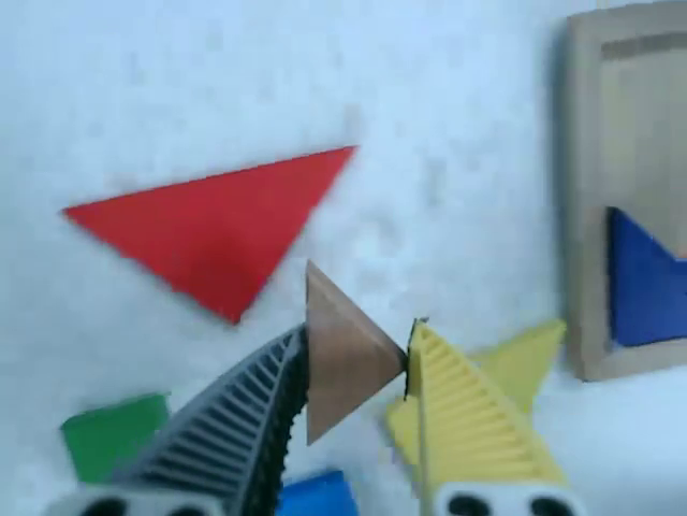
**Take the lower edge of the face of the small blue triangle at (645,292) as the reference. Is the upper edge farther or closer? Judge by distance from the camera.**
Closer

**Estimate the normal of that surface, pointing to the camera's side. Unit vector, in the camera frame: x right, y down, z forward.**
x=-0.01, y=0.16, z=-0.99

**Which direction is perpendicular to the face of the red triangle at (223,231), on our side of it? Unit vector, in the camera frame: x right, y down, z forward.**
x=-0.07, y=0.15, z=-0.99

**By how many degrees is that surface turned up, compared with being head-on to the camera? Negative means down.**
-6

